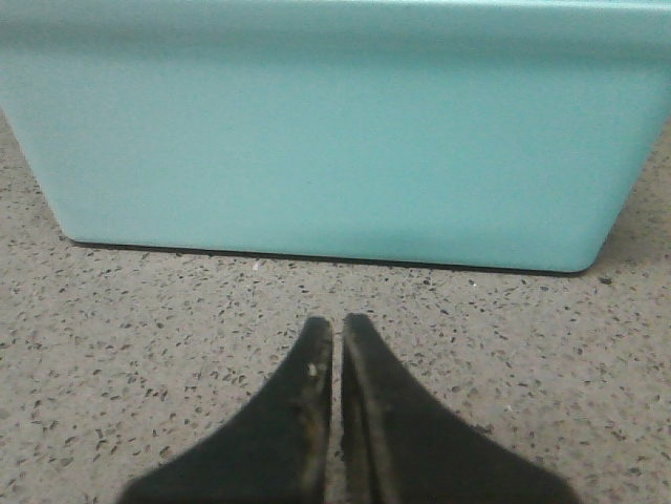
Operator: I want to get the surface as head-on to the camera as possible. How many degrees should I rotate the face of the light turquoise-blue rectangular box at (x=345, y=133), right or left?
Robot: Turn it right by 5°
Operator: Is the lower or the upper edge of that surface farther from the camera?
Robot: Lower
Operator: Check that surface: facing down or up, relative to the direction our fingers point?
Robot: Down
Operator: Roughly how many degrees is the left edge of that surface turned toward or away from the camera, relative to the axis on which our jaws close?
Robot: Away by 5°
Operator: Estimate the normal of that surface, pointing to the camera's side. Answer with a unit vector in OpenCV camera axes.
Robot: [-0.09, 0.68, -0.73]
